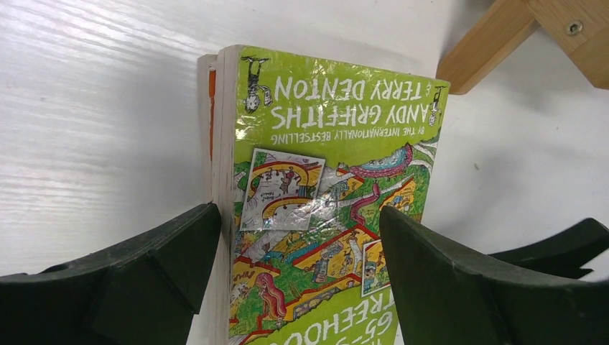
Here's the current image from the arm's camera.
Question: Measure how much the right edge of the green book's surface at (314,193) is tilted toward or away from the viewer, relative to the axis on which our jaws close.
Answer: 32° away from the viewer

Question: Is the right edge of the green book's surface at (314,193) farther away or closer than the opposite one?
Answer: farther away

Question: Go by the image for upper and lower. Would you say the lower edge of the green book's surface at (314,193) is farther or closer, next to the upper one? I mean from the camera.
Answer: farther

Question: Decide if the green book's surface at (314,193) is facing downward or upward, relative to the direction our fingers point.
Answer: upward

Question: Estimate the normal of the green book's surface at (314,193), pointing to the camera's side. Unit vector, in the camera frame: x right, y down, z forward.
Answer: [0.50, 0.24, -0.83]

